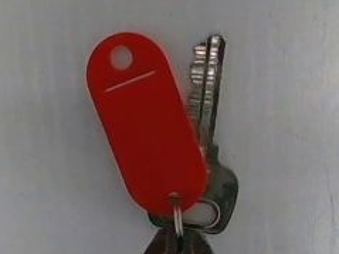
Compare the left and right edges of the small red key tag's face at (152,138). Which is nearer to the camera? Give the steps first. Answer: Normal (right, down, forward): x=-0.16, y=0.13, z=-0.98
Result: The right edge
